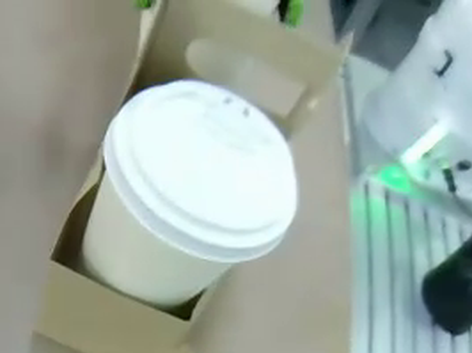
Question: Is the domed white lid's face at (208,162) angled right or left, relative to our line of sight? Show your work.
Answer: Normal (right, down, forward): (0.40, -0.48, -0.78)
Result: Right.

